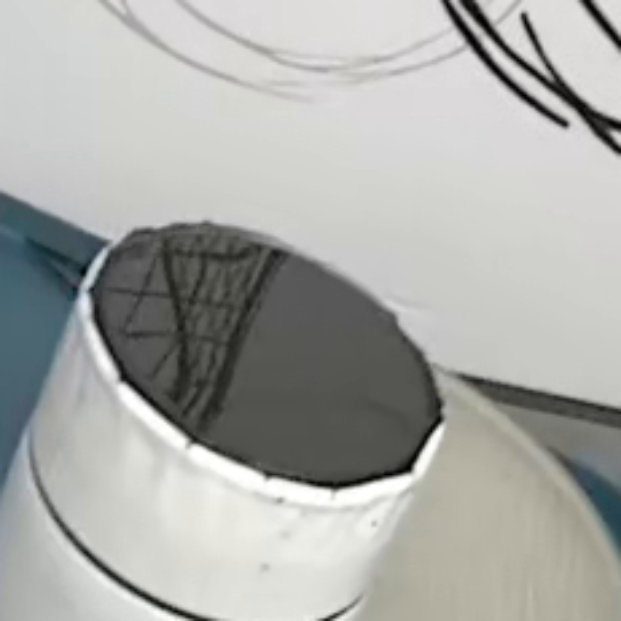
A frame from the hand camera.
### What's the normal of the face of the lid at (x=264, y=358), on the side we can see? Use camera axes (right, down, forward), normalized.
[0.37, -0.75, -0.55]

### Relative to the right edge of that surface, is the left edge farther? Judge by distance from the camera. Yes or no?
no

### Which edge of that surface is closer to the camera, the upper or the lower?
lower

